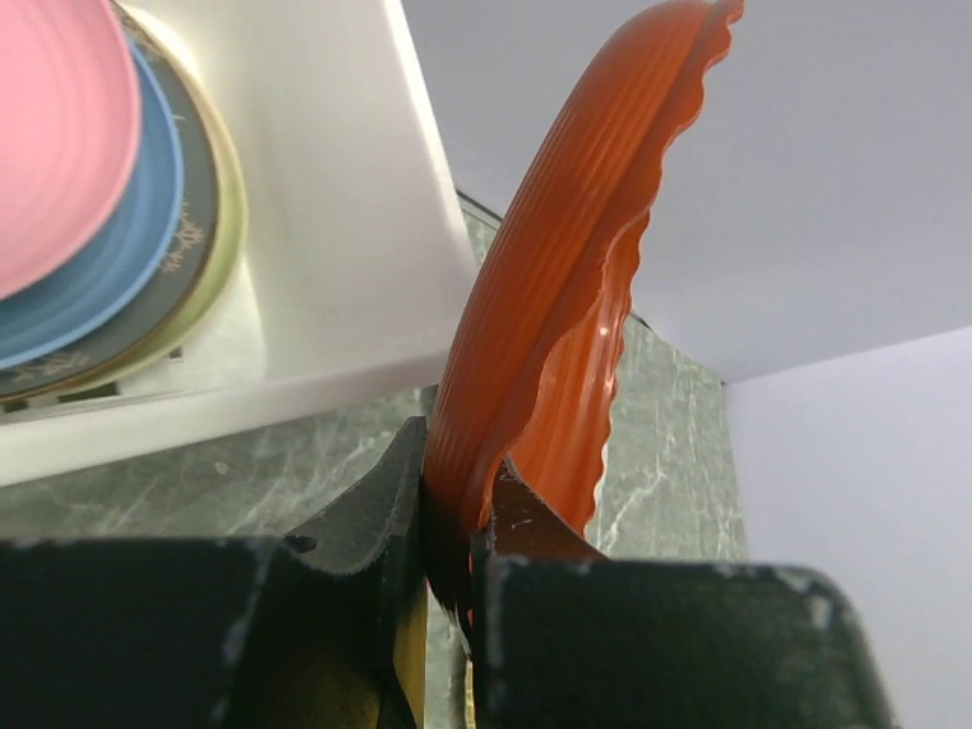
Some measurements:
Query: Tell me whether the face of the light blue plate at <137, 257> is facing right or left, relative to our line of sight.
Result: right
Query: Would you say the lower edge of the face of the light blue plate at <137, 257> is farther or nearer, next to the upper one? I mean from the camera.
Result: nearer
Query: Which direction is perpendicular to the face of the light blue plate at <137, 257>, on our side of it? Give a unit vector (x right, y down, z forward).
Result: (0.63, -0.25, -0.74)
